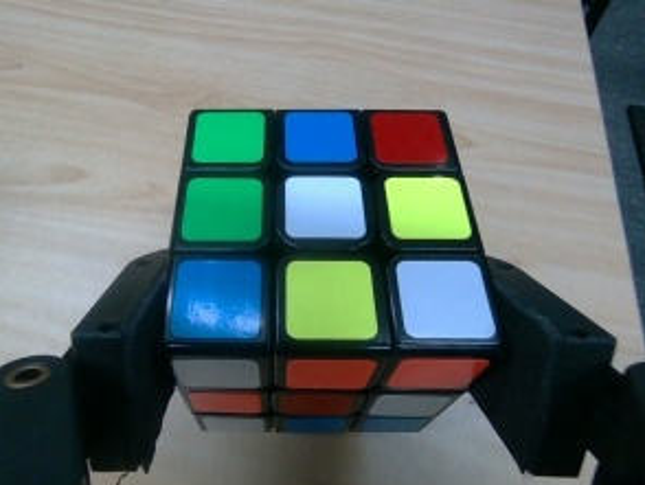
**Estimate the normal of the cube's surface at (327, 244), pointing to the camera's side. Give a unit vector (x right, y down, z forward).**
(0.09, -0.51, -0.85)

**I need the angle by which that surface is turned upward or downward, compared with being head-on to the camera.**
upward by 31 deg

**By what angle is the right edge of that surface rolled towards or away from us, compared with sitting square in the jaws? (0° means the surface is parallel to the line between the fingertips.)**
towards us by 1 deg

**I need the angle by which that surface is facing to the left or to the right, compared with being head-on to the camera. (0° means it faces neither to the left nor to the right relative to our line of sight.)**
to the right by 7 deg

